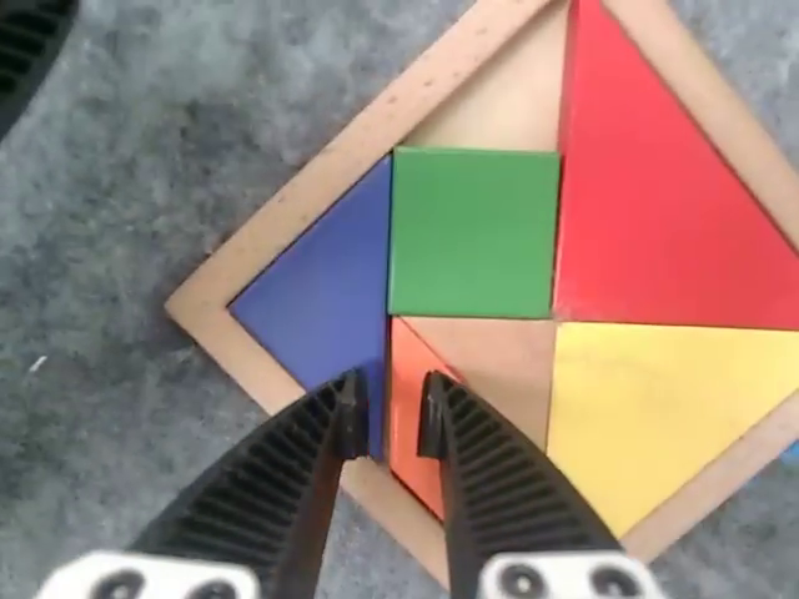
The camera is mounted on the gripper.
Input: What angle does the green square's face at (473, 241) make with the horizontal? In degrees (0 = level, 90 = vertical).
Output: 2 degrees
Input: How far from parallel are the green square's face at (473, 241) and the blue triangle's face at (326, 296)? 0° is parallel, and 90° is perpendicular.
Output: 2 degrees
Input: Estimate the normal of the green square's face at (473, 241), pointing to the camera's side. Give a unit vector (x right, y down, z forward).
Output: (0.01, 0.10, -0.99)
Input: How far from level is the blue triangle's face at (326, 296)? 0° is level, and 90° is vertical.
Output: 3 degrees
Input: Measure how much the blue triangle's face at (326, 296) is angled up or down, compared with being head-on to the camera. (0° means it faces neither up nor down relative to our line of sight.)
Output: 7 degrees down
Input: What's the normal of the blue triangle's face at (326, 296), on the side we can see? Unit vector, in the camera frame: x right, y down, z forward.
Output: (0.04, 0.13, -0.99)
